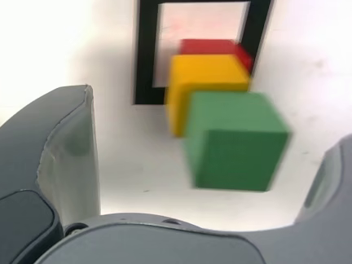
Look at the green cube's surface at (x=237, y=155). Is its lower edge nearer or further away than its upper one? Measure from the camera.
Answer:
Further away
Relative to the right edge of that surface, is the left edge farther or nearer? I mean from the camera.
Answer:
Nearer
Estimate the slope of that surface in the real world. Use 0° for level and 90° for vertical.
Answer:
2°
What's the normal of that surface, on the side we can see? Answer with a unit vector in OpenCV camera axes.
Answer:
(0.11, 0.56, -0.82)
